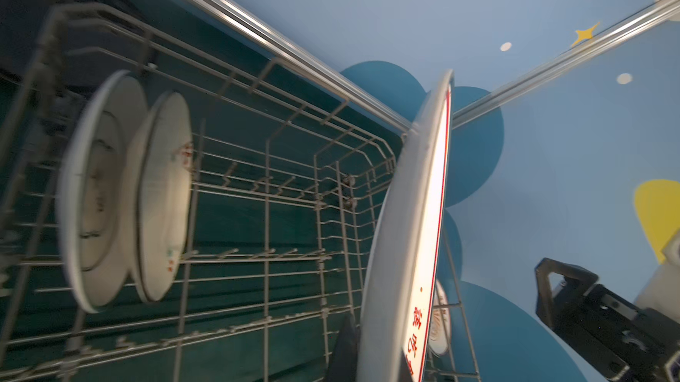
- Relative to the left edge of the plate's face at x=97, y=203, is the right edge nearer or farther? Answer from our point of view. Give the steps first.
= Normal (right, down, forward): (0.93, 0.02, 0.36)
Result: farther
